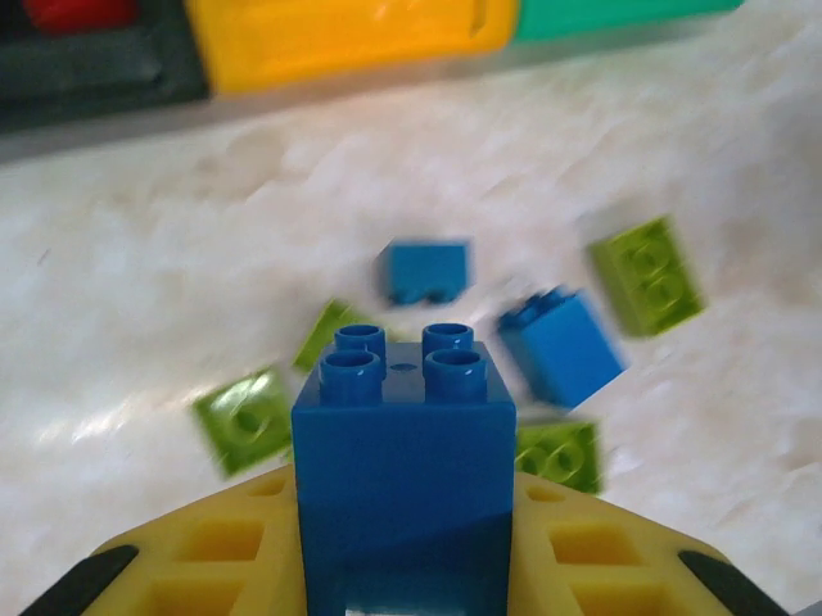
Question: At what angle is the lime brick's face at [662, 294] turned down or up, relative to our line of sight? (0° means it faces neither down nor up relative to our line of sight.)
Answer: 10° up

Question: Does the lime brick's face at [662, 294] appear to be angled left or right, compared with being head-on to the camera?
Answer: Right

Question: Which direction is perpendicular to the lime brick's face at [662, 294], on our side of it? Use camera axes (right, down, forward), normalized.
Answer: [0.13, -0.12, -0.98]

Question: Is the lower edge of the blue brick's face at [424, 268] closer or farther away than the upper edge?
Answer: Closer

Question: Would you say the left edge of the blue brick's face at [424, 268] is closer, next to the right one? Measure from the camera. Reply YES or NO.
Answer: YES

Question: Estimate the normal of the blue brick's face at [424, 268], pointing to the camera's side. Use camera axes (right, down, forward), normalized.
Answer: [0.19, -0.08, -0.98]

